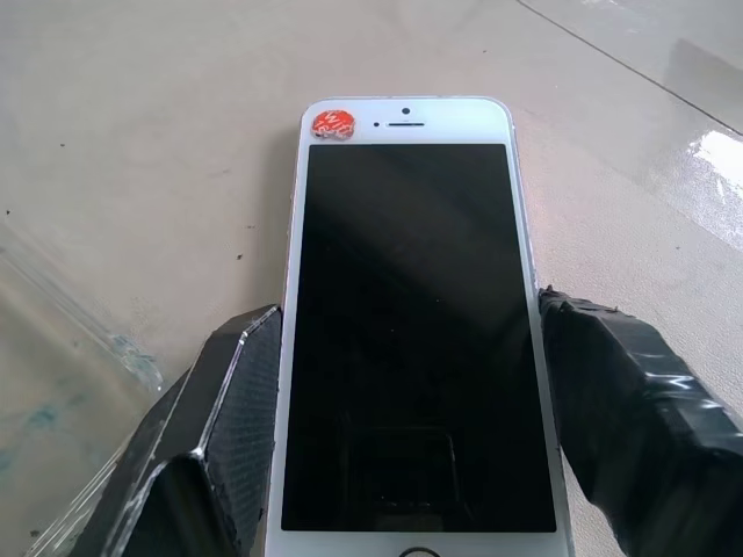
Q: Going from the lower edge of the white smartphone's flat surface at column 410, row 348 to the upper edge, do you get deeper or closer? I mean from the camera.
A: Deeper.
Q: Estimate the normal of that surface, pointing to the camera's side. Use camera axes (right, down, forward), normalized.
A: [-0.01, -0.46, -0.89]
